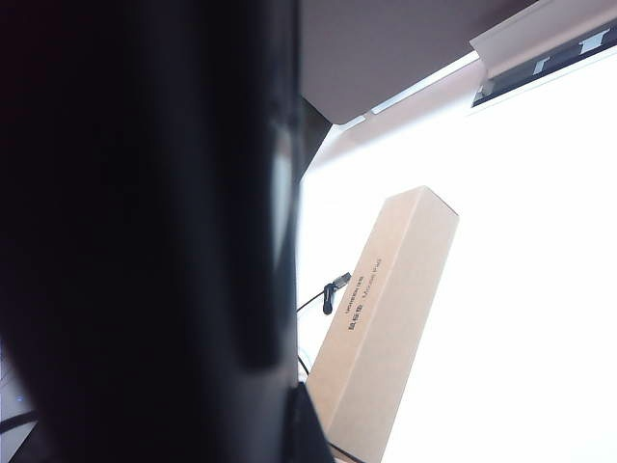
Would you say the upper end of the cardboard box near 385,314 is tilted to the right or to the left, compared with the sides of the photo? to the right
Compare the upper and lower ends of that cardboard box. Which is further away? the upper end
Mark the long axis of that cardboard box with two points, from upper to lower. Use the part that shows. 429,188 and 337,450
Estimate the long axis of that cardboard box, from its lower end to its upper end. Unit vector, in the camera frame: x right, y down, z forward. [0.39, -0.81, 0.44]
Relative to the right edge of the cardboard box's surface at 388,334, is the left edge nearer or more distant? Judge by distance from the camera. nearer
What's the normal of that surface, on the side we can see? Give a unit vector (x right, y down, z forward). [0.52, -0.18, -0.83]
